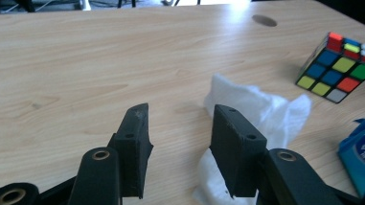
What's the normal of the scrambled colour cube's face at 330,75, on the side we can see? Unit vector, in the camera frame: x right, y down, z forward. (-0.49, 0.51, -0.70)
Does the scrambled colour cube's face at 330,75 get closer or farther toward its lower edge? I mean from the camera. farther
